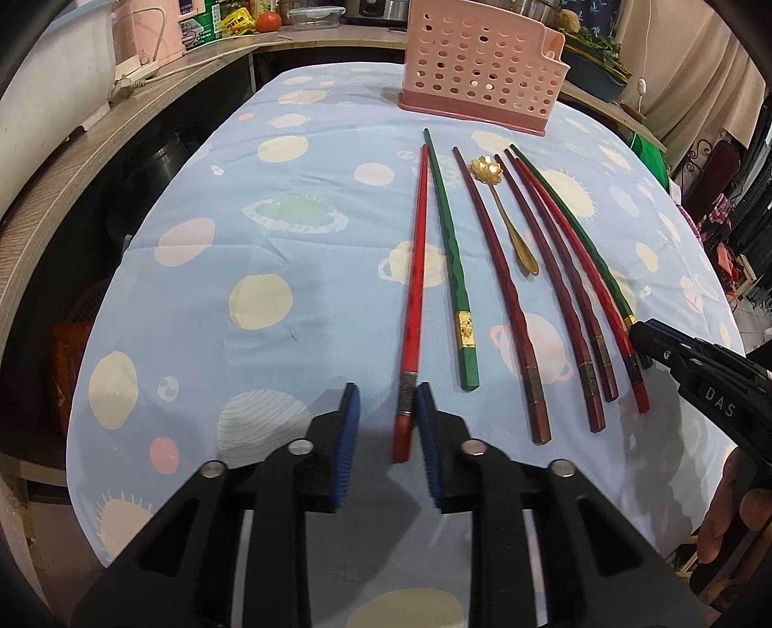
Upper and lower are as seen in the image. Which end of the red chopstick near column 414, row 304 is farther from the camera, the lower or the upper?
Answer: upper
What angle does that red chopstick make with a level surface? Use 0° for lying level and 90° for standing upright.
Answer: 0°
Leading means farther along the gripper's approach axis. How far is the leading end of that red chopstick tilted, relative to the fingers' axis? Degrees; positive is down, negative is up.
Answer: -45
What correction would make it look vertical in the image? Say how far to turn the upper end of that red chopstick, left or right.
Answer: turn it left by 5°
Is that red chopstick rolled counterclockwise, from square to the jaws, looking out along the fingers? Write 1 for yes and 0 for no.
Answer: 0
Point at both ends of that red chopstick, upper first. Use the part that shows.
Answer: column 425, row 144 and column 398, row 463
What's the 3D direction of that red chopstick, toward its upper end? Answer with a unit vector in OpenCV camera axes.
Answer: x=0.12, y=-0.87, z=0.48
